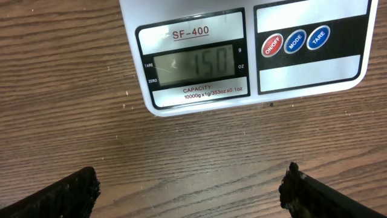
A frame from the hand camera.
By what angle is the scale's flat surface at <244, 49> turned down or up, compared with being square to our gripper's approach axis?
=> 5° up
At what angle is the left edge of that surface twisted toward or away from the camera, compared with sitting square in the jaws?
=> 1° away from the camera
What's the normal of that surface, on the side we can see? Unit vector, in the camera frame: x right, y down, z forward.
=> [-0.02, 0.35, -0.94]
